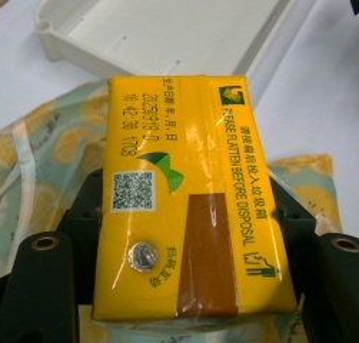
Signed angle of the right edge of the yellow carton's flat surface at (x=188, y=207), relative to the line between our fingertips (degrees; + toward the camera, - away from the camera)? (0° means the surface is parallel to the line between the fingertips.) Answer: -2
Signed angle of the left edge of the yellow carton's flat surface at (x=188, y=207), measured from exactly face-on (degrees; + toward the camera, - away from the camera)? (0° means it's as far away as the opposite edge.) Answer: 9
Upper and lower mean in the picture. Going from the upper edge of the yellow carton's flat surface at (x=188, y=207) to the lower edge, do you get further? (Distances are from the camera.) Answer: No
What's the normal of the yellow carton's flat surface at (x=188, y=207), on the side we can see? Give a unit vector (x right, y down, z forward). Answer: (0.13, -0.43, -0.89)
